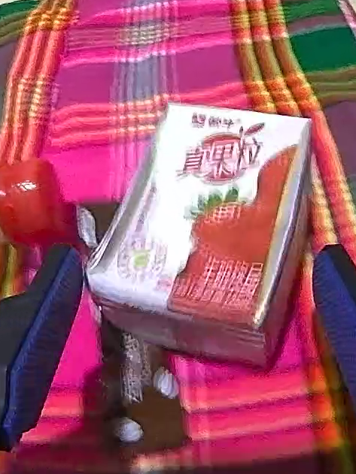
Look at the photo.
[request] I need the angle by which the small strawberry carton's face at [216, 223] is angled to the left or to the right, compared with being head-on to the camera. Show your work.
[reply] Normal (right, down, forward): [-0.12, -0.48, -0.87]
Result: 3° left
